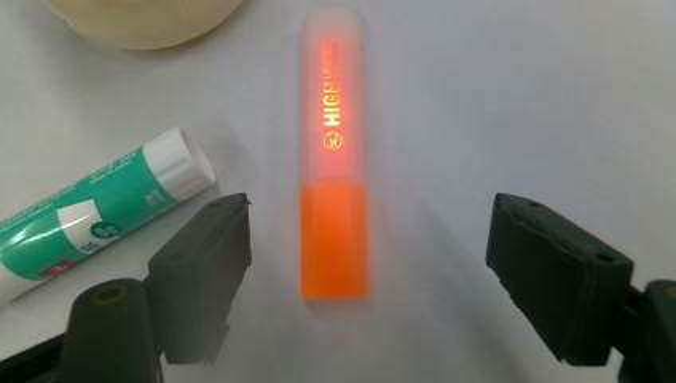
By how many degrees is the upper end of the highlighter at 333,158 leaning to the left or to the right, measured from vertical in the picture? to the left by 1 deg
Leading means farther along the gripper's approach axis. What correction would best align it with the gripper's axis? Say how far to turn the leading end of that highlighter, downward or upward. turn it downward by 57 deg
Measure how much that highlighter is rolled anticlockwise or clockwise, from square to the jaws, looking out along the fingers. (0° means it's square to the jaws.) anticlockwise by 1 deg
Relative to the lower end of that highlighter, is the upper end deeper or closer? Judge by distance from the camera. deeper
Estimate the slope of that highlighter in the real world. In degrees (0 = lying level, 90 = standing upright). 0 deg
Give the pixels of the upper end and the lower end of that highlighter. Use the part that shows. 331,8 and 335,298
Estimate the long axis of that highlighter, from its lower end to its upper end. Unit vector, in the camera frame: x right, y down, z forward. (-0.01, -0.97, 0.26)
